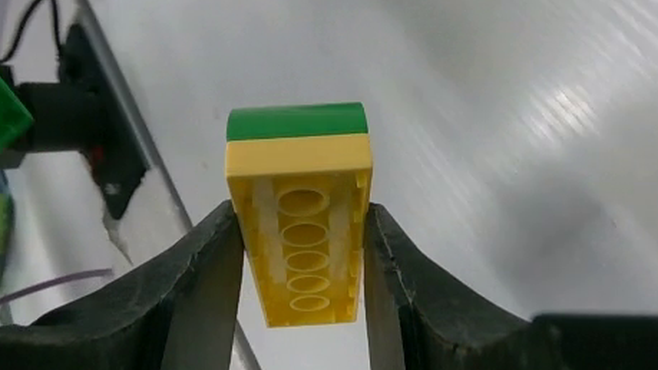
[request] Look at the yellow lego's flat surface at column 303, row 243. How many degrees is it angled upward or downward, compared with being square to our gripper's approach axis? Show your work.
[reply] Normal (right, down, forward): x=0.07, y=0.82, z=-0.57
Fingers: x=0.00, y=-0.81, z=0.58
Result: downward by 1 degree
